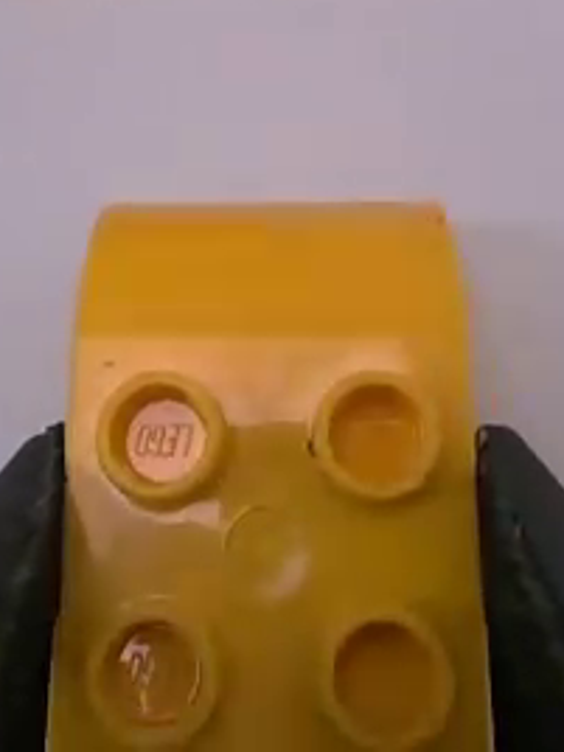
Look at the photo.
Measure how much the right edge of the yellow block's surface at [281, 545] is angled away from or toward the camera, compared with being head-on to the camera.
1 deg toward the camera
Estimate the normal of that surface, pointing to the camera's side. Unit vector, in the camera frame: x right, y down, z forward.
(-0.02, -0.04, -1.00)
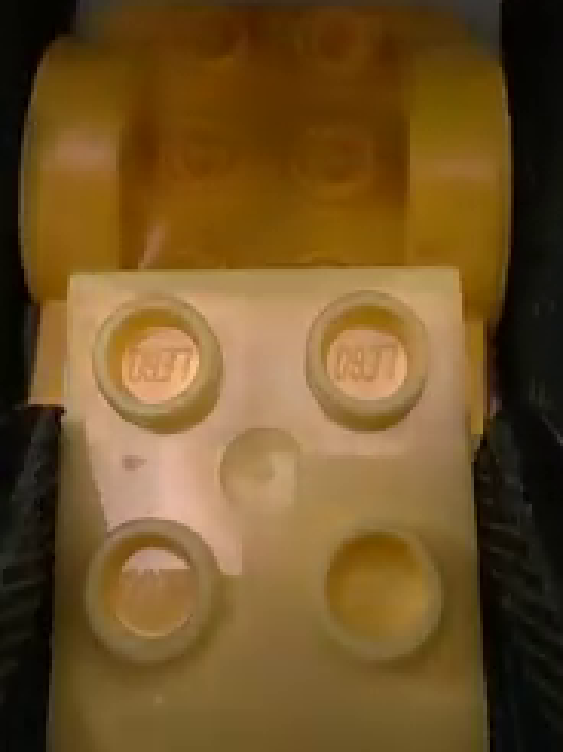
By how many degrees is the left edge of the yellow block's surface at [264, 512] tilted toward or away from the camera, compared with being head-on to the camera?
0 deg
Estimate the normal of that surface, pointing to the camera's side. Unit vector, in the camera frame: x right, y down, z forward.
(0.01, -0.15, -0.99)
